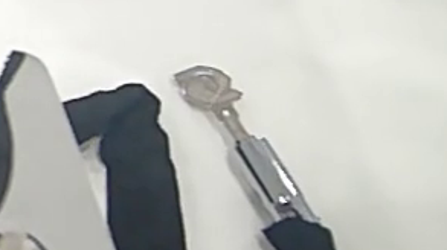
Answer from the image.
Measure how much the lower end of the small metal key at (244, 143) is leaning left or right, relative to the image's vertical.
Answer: 32 degrees right
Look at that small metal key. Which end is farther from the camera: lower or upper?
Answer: upper
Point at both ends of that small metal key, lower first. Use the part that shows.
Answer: (296, 229) and (194, 64)
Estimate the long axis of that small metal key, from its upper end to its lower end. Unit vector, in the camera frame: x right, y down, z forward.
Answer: x=0.40, y=0.80, z=-0.45
